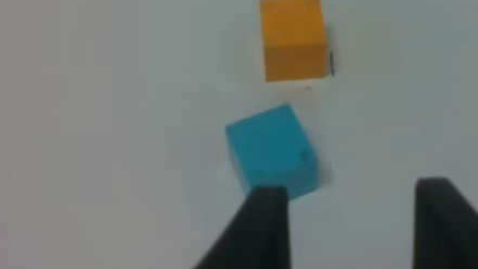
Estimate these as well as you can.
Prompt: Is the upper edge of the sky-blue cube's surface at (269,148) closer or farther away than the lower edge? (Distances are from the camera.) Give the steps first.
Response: Normal (right, down, forward): [-0.01, -0.50, -0.87]
Result: farther away

